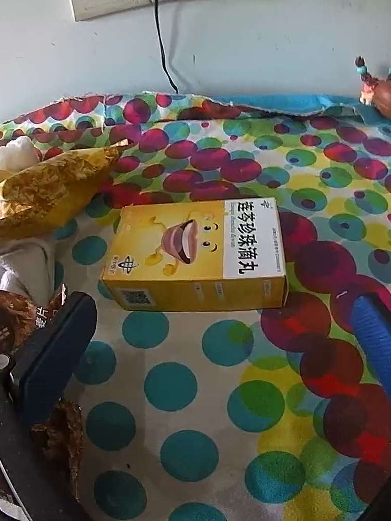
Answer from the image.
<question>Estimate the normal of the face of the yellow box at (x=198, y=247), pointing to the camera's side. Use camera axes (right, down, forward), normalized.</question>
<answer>(-0.16, -0.58, -0.80)</answer>
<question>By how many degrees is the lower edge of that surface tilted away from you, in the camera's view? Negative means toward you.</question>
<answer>-38</answer>
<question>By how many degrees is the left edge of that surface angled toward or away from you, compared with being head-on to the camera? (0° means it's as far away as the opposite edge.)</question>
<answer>Away by 11°.</answer>
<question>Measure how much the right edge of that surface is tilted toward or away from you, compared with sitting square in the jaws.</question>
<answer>Toward by 5°.</answer>
